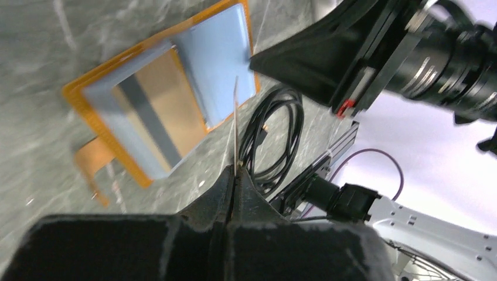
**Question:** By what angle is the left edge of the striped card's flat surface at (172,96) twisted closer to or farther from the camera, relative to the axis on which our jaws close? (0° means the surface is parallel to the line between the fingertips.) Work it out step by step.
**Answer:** Normal (right, down, forward): x=0.79, y=0.33, z=-0.52
Line between the fingertips: x=1.00, y=0.01, z=0.00
Result: 52 degrees closer.

